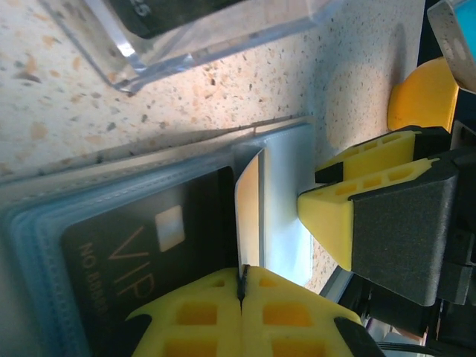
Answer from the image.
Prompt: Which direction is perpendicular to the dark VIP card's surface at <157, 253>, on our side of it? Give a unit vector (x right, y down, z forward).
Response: (0.78, 0.16, -0.60)

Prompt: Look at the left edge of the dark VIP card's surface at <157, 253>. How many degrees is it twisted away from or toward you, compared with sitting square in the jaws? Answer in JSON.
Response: {"direction": "toward", "degrees": 53}

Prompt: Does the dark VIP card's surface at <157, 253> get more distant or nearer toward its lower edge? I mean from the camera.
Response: more distant

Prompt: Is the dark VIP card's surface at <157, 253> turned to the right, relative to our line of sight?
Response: yes

